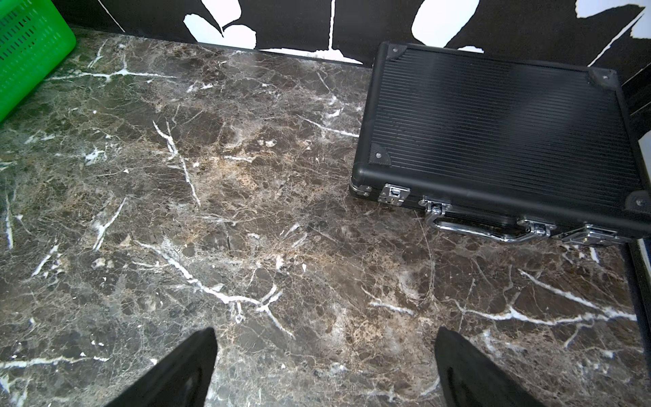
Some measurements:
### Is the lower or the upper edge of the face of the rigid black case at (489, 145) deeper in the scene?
the upper edge

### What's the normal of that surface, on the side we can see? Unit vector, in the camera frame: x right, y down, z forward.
[-0.01, -0.37, -0.93]

